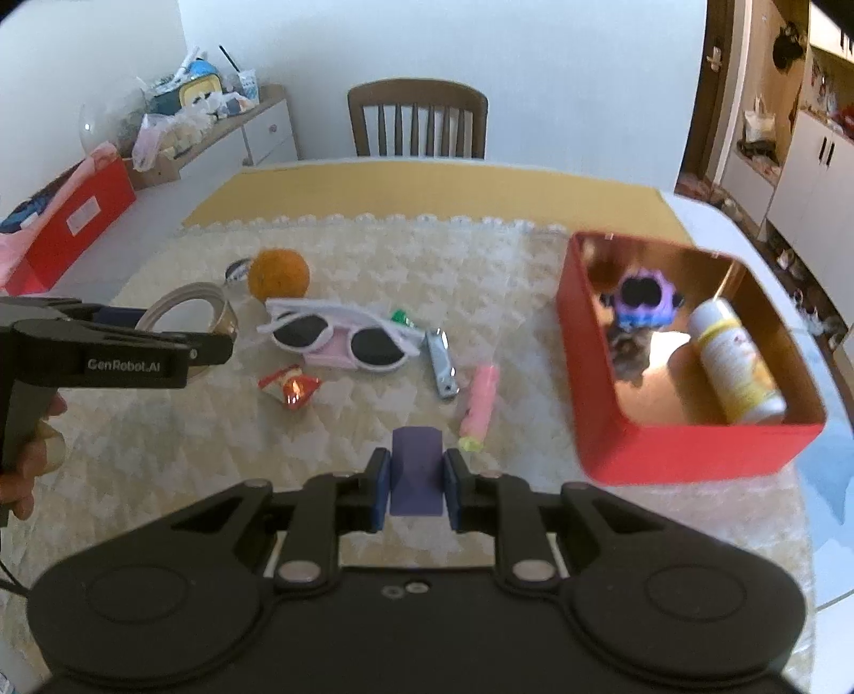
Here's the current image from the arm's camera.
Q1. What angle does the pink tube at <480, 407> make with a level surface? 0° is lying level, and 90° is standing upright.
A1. 1 deg.

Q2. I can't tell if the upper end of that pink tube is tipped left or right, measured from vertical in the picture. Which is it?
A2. Right.

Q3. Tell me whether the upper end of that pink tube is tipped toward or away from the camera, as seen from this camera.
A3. Away.

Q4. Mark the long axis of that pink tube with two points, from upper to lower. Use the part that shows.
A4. <489, 362> and <469, 451>

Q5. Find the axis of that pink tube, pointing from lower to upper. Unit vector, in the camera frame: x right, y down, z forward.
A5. (0.26, -0.74, 0.62)

